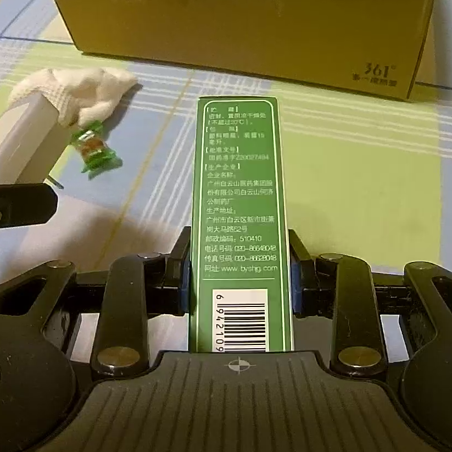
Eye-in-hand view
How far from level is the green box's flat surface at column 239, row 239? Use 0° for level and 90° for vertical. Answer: 7°
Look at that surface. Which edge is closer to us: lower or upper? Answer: Lower
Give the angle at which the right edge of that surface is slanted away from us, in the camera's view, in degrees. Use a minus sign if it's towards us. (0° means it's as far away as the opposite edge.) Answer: -1
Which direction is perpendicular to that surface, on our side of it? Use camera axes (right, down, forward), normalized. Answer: [-0.05, -0.34, -0.94]
